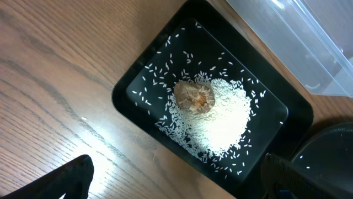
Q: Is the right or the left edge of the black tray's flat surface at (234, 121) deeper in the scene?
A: Right.
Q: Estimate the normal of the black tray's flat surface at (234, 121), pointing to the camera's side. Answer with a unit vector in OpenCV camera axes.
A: (0.22, 0.04, -0.98)
